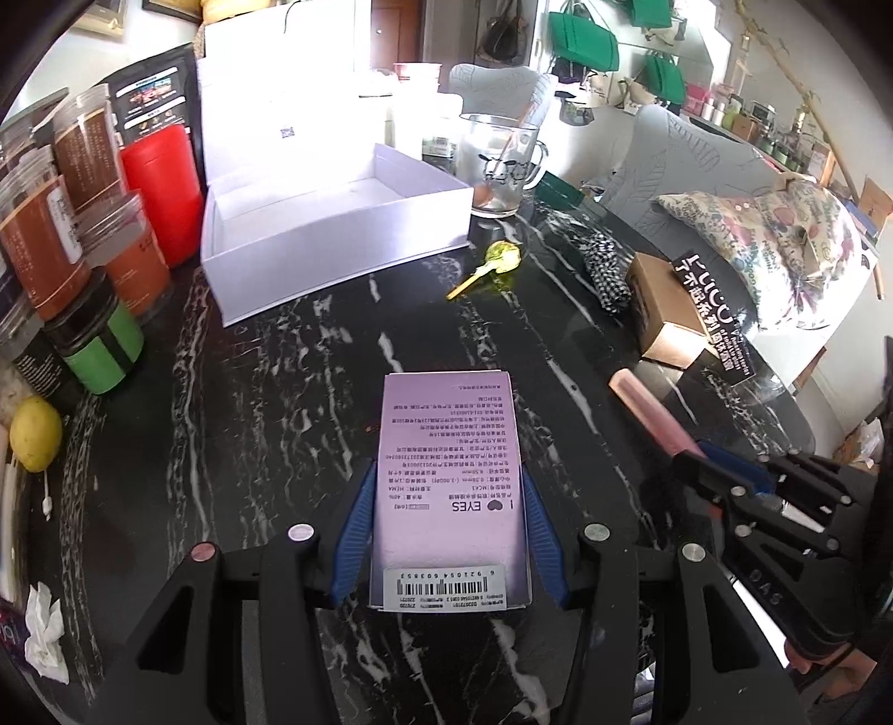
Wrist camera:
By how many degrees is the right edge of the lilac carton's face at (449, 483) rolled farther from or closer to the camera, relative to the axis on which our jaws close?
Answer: Closer by 1°
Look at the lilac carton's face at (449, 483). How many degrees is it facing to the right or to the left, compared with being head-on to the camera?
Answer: 0°
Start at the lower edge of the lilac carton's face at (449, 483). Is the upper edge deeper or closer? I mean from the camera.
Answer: Deeper
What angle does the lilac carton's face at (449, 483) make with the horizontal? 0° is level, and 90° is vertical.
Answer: 5°
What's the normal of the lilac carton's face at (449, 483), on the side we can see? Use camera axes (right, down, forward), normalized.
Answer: (0.00, -0.61, -0.79)
